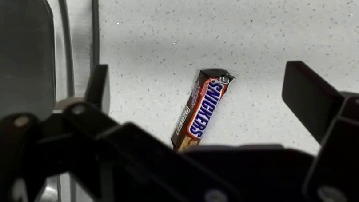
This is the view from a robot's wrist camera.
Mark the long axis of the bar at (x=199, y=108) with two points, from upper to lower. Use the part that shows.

(x=220, y=67) and (x=178, y=151)

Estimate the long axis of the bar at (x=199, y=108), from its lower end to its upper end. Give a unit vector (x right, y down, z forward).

(0.39, -0.81, -0.45)

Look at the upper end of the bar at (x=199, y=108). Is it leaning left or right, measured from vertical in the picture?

Right.

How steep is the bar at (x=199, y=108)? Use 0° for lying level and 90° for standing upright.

1 degree.

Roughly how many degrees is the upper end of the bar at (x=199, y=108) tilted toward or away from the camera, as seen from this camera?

27 degrees toward.

